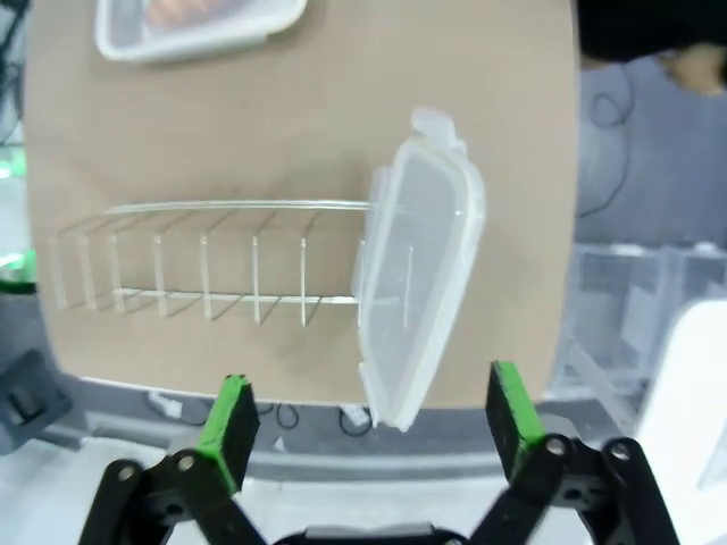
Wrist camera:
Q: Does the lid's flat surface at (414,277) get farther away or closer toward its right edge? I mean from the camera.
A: Closer.
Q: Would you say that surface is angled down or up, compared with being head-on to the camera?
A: Up.
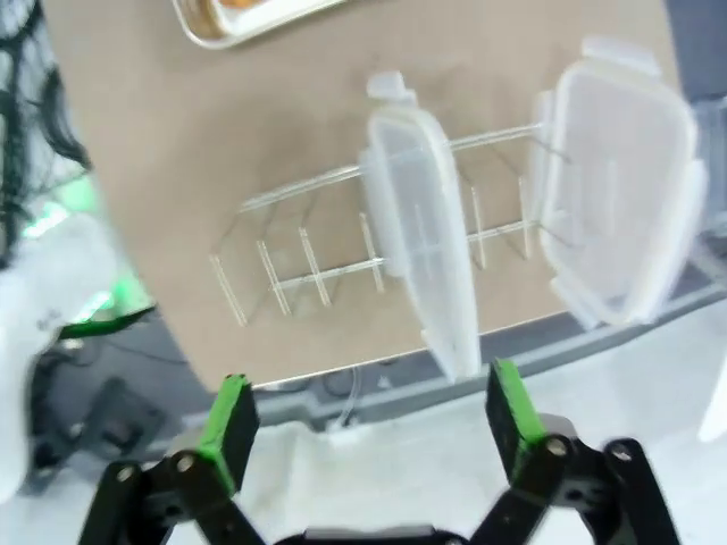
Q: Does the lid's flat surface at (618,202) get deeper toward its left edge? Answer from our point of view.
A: Yes.
